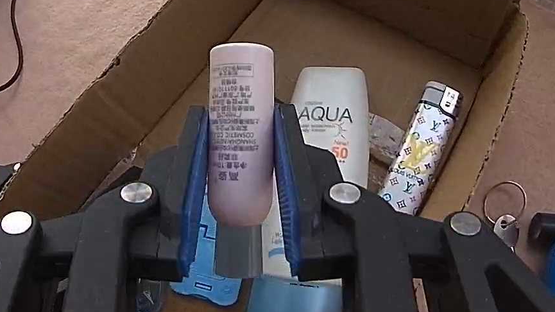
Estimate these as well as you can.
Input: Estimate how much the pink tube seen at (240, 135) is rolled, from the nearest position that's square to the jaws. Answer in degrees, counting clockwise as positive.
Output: 3
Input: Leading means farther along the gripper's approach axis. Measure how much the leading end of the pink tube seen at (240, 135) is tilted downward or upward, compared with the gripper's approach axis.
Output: 58° upward
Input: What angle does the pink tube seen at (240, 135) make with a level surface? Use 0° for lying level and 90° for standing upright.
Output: 18°
